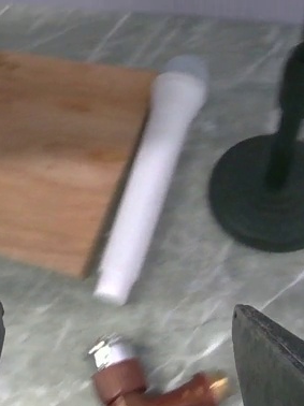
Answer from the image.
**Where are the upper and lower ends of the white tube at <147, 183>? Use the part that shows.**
<188, 54> and <110, 302>

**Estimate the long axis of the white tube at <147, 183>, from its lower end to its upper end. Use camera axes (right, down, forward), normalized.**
[0.27, -0.87, 0.42]

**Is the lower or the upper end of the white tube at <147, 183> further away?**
the upper end

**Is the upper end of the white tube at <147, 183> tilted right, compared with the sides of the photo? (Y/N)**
Y

